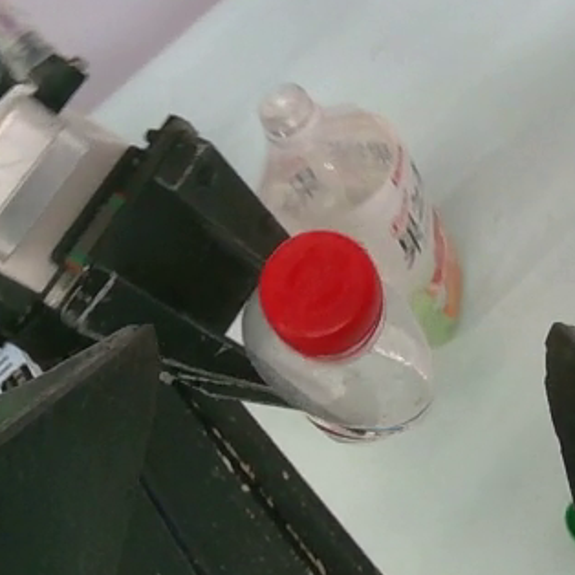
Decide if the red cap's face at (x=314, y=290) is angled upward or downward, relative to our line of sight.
up

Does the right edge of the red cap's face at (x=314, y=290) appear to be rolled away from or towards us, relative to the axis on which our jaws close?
towards

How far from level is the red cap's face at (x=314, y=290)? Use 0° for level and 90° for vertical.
15°

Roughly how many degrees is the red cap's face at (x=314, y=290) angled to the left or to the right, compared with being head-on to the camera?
left by 14°

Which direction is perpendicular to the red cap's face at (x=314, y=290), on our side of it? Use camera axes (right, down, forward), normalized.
x=-0.26, y=-0.32, z=-0.91

